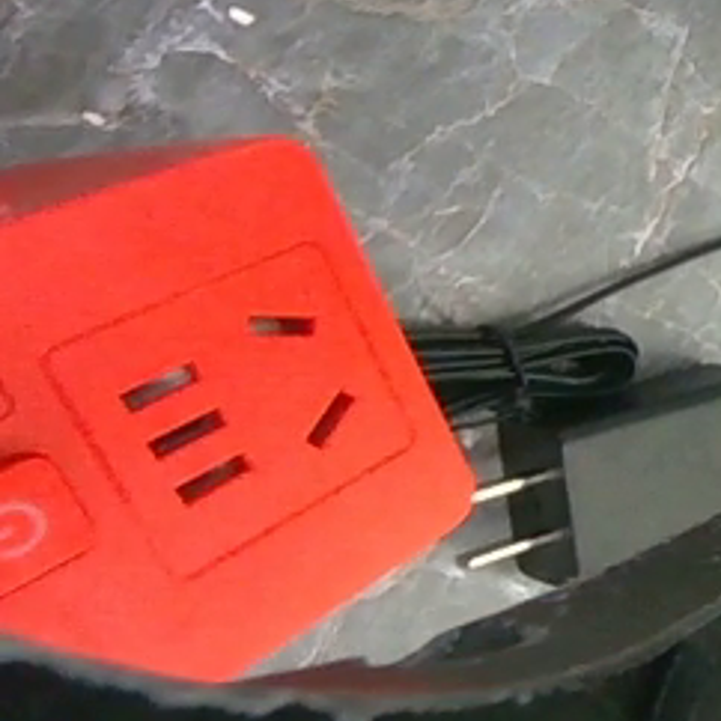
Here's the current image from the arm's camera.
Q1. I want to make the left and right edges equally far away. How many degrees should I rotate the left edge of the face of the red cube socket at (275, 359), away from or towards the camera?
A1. Turn it away from the camera by 29°

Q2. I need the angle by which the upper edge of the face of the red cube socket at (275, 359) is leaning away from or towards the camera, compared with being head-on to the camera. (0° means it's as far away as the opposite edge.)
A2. 0°

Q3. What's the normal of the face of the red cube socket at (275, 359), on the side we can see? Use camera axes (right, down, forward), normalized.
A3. (0.52, 0.00, -0.85)

